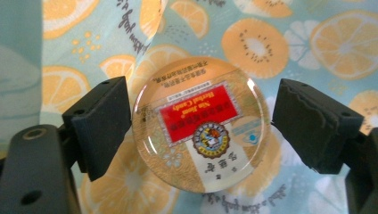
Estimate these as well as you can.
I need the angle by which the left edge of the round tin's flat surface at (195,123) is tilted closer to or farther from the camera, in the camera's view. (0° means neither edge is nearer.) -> closer by 2 degrees
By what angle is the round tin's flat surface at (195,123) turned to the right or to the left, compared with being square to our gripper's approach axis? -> 0 degrees
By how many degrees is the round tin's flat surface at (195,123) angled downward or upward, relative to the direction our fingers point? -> up by 30 degrees
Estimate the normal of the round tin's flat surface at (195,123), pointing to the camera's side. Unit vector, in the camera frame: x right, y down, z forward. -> [0.00, -0.21, -0.98]
